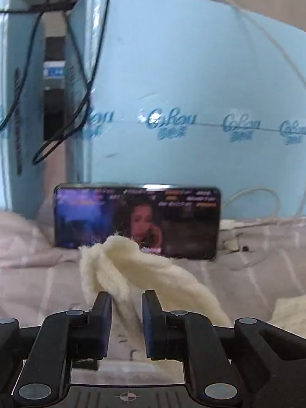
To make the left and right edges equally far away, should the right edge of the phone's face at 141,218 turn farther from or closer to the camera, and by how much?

Turn it 3° closer to the camera

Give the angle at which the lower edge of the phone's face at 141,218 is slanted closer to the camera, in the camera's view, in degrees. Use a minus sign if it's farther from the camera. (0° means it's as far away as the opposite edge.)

-8

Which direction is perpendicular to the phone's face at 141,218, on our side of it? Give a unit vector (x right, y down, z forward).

x=0.09, y=0.09, z=-0.99

